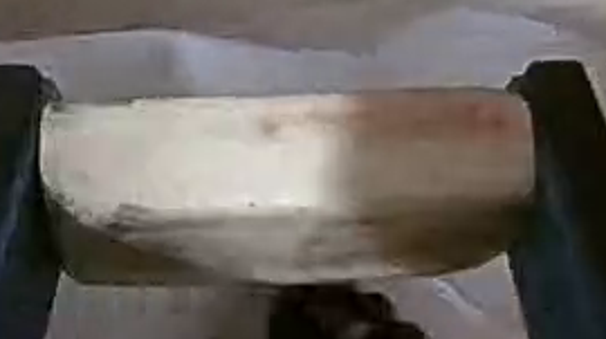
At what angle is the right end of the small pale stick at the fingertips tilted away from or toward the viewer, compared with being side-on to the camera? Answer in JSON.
{"direction": "away", "degrees": 2}
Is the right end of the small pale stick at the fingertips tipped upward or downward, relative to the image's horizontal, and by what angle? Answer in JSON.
{"direction": "up", "degrees": 4}
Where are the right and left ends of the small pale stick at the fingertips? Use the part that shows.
column 536, row 172 and column 36, row 205
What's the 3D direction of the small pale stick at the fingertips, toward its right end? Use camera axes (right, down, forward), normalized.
x=1.00, y=-0.07, z=0.04
